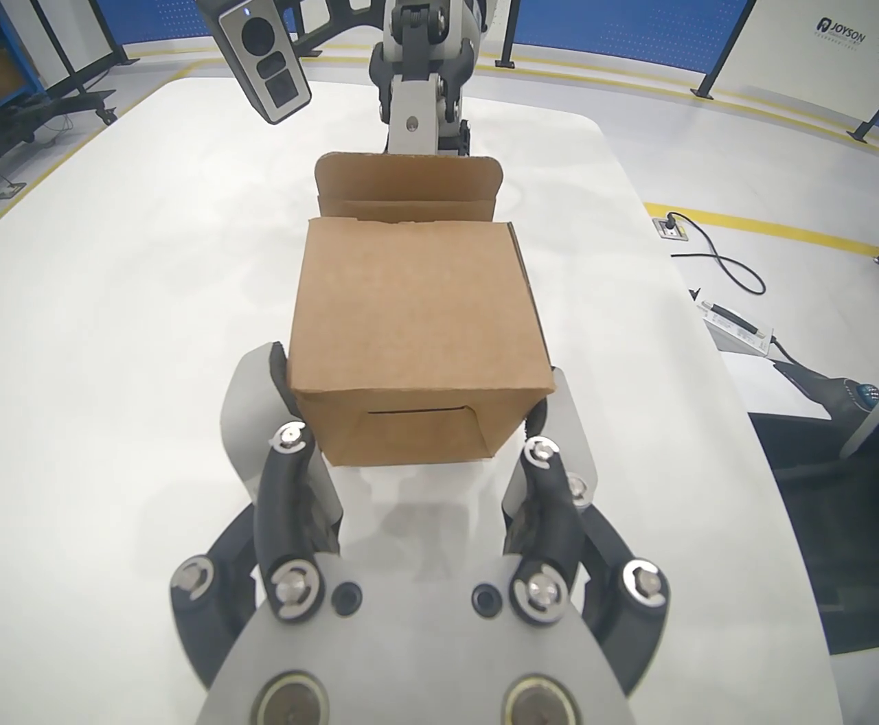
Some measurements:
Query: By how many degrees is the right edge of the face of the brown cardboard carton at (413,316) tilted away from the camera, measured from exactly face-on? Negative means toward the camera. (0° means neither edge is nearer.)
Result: 2
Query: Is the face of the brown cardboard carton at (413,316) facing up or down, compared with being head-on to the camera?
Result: Up
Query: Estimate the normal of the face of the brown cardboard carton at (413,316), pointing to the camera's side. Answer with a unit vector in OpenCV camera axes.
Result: (0.10, -0.55, -0.83)
